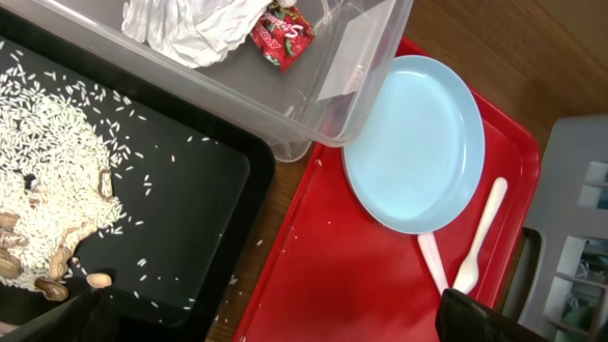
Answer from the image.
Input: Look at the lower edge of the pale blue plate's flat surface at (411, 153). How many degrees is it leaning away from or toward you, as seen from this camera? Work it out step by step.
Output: Normal (right, down, forward): (0.40, -0.01, -0.91)
Result: 4 deg toward
